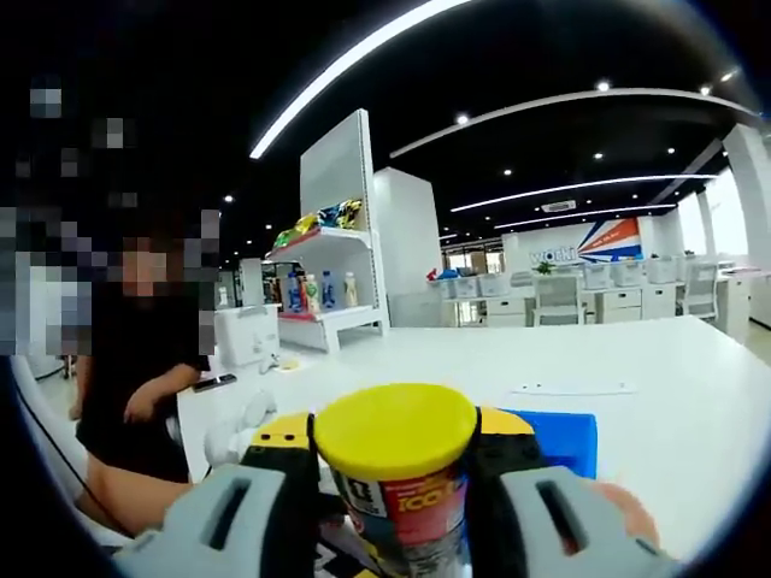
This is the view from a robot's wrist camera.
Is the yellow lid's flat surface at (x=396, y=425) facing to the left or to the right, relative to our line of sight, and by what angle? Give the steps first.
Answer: Normal (right, down, forward): [-0.07, -0.99, -0.13]
Result: Left by 6°
